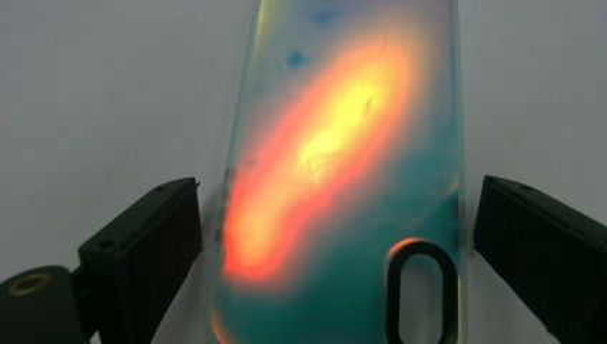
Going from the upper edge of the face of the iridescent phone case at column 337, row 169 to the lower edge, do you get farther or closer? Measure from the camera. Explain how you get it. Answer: Normal (right, down, forward): (-0.04, -0.25, -0.97)
Result: closer
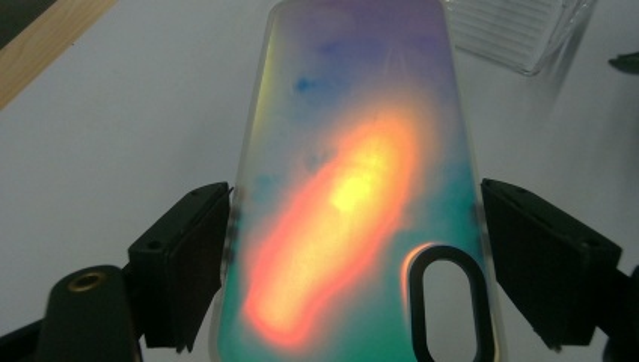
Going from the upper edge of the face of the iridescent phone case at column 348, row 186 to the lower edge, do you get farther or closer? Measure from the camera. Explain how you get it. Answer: Normal (right, down, forward): (-0.08, -0.44, -0.89)
Result: closer
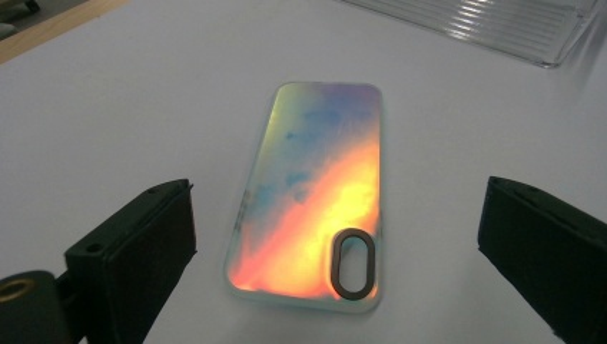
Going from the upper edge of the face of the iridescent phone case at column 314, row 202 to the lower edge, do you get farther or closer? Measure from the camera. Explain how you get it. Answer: Normal (right, down, forward): (-0.10, -0.58, -0.81)
Result: closer
